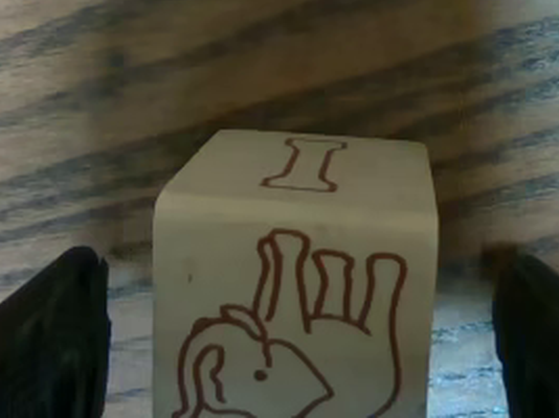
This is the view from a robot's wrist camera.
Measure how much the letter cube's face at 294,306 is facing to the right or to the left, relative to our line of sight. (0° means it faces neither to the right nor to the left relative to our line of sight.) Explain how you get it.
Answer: Normal (right, down, forward): [-0.15, 0.28, -0.95]
Result: 8 degrees left
